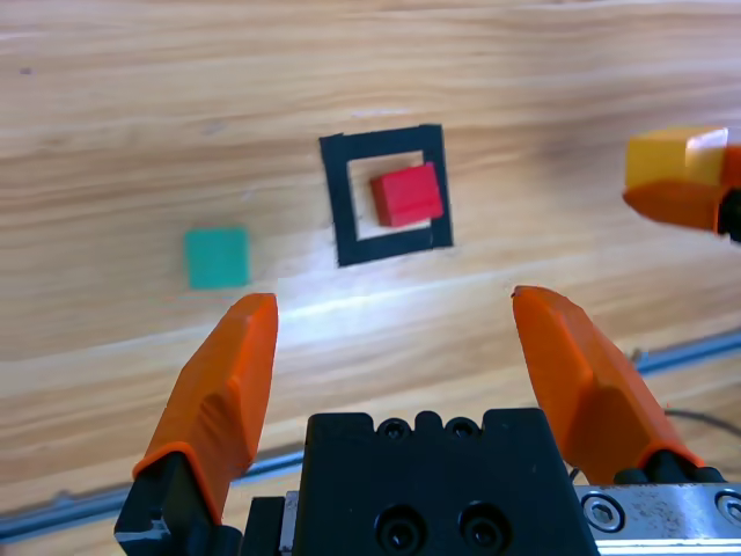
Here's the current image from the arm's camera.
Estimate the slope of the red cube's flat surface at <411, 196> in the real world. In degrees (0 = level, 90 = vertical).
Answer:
7°.
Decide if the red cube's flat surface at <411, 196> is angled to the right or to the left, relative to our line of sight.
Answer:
Right.
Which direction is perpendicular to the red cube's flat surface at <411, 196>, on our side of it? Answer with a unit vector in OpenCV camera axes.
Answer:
(0.35, 0.14, -0.93)
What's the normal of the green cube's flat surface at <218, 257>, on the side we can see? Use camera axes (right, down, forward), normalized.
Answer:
(0.24, 0.13, -0.96)
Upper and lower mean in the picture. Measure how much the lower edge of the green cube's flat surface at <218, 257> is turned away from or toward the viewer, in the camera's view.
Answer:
5° away.
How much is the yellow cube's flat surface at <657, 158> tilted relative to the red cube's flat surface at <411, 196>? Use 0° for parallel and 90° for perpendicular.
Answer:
88°.
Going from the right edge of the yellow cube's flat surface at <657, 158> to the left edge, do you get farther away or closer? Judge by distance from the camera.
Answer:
Farther away.
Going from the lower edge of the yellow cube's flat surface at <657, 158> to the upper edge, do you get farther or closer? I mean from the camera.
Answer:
Closer.
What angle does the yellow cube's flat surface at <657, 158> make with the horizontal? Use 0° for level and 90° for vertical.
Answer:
81°.
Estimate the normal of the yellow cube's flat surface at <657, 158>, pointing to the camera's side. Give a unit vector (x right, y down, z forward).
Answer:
(-0.90, 0.27, -0.34)
